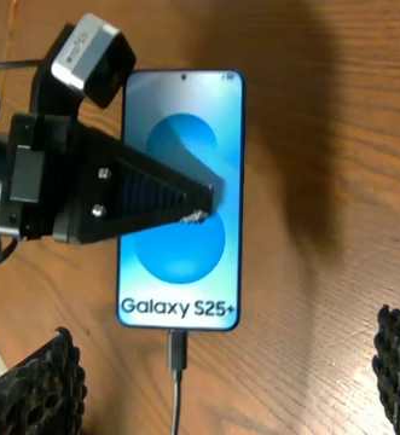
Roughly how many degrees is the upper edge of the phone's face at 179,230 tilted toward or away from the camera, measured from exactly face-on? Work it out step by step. Normal (right, down, forward): (-0.14, -0.03, -0.99)
Result: 0°
